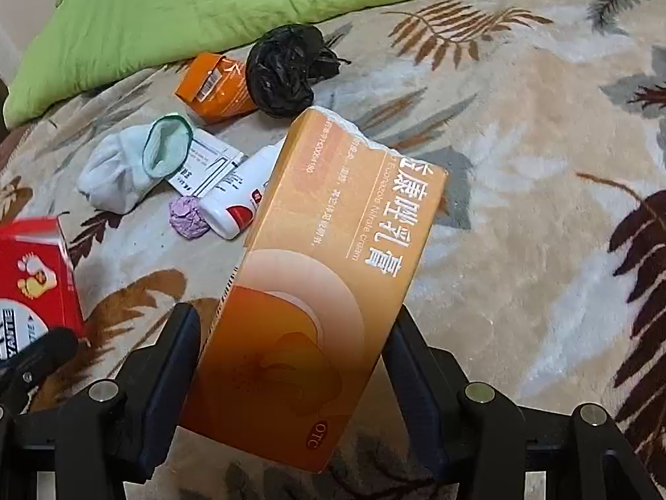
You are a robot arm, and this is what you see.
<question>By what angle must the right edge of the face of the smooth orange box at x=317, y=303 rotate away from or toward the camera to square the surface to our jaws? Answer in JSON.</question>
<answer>{"turn": "none", "degrees": 0}</answer>
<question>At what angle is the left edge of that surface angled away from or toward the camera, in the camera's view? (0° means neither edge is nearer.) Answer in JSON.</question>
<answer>{"direction": "toward", "degrees": 4}</answer>
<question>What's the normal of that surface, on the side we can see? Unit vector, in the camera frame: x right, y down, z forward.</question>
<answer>x=0.11, y=-0.10, z=-0.99</answer>
